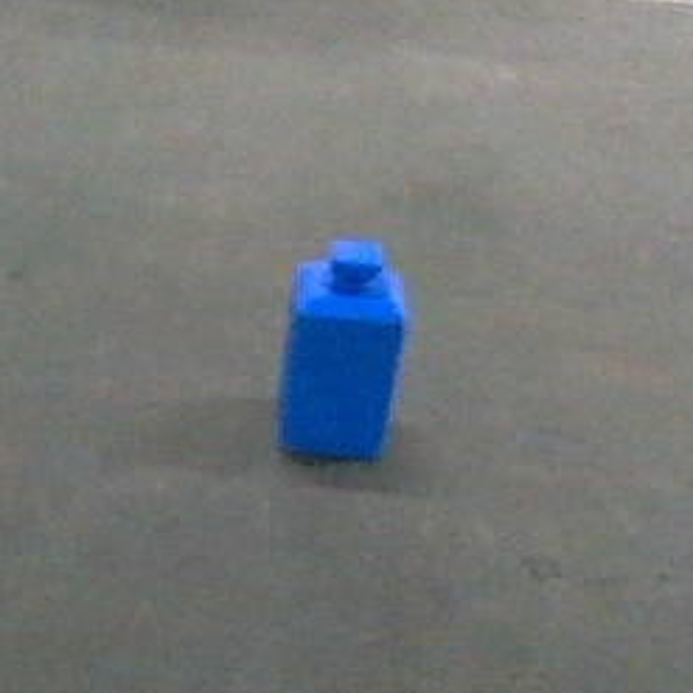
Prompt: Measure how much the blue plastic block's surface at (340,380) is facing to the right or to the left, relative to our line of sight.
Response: 2 degrees right.

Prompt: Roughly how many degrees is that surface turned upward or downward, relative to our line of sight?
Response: 30 degrees down.

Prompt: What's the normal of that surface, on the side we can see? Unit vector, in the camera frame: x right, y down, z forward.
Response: x=0.04, y=0.48, z=-0.88

